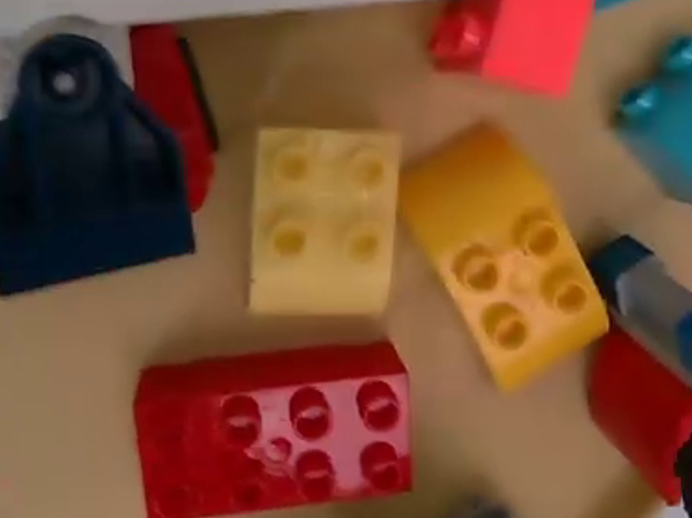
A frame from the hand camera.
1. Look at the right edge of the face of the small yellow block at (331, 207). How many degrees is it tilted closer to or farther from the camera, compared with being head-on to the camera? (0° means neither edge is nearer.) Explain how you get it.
Normal (right, down, forward): x=0.14, y=0.24, z=-0.96
Result: 7 deg farther from the camera
